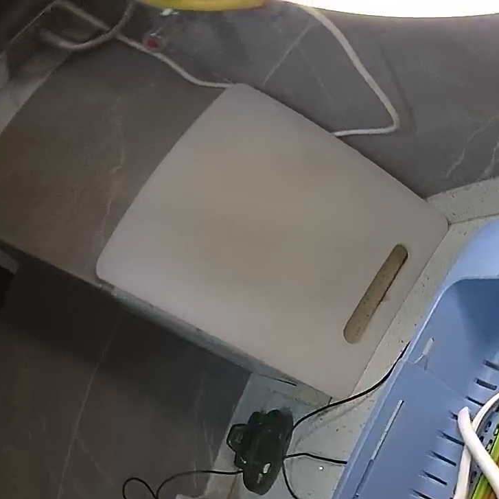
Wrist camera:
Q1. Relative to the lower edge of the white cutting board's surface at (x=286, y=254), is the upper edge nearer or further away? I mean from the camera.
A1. further away

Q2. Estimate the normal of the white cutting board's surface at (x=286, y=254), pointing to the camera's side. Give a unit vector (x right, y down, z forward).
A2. [0.11, -0.18, -0.98]

